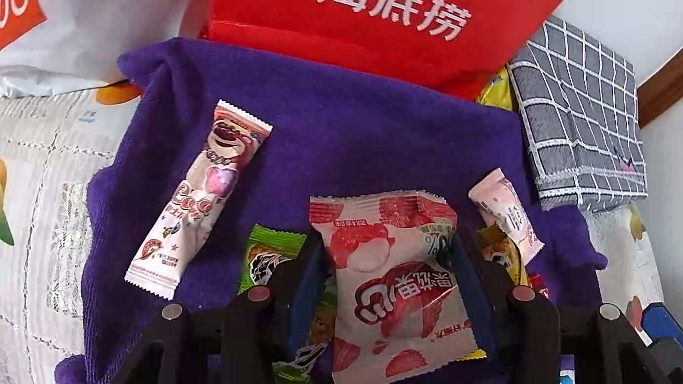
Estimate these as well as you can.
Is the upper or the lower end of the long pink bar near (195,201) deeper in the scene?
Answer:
Upper.
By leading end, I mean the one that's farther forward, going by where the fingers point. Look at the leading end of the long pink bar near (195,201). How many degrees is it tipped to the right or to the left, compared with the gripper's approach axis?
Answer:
Right by 8 degrees.
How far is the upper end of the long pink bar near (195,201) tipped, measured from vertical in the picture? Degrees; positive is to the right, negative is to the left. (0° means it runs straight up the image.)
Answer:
30
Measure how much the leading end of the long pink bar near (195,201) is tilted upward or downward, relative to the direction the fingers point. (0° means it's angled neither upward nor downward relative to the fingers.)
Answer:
Up by 29 degrees.
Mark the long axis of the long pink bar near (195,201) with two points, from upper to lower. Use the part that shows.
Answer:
(253,112) and (148,296)
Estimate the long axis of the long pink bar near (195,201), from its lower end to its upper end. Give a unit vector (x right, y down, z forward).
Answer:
(0.23, -0.77, 0.60)
